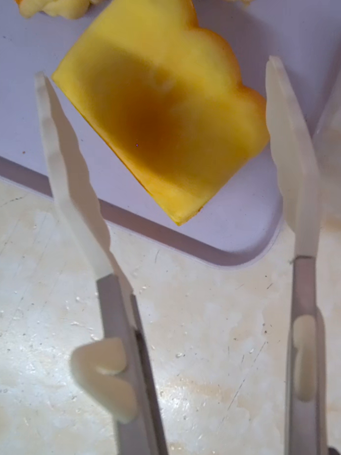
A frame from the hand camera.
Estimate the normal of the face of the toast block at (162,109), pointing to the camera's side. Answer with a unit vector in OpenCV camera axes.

[-0.01, 0.06, -1.00]

